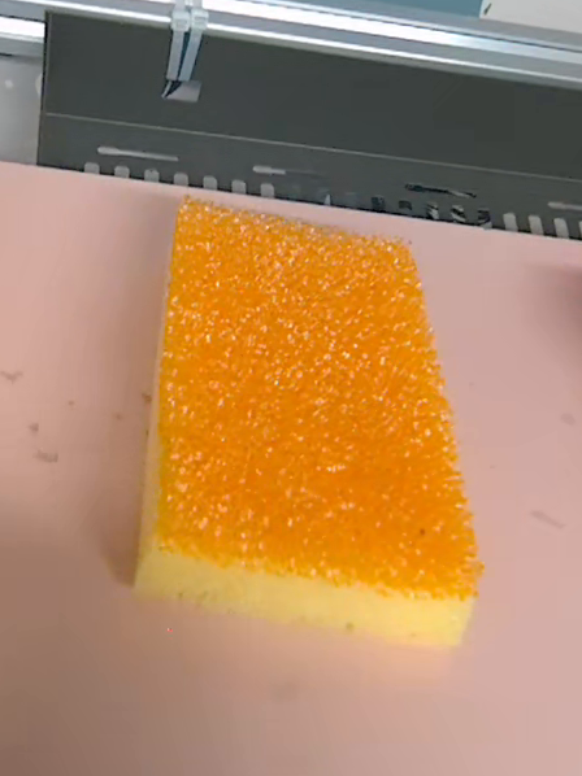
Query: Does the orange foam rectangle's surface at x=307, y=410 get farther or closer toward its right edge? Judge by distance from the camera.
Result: Farther.
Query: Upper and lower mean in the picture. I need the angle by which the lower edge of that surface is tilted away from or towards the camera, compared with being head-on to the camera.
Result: 48° towards the camera.
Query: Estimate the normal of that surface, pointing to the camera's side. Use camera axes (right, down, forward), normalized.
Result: [0.25, -0.73, -0.64]
